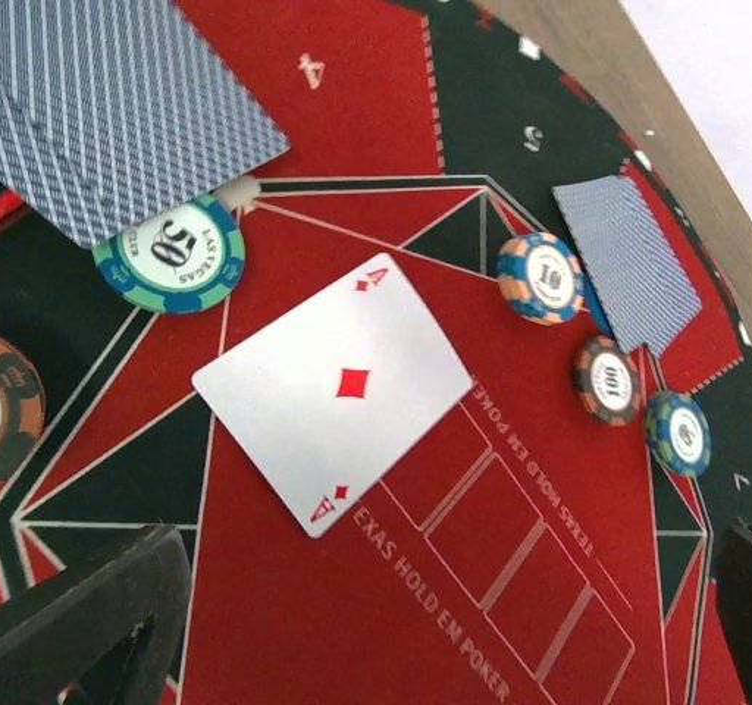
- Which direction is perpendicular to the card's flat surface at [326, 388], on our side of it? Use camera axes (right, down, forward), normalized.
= [0.48, -0.22, -0.85]
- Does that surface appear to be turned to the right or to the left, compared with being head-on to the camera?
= Right
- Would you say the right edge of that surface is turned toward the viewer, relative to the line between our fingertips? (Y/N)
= N
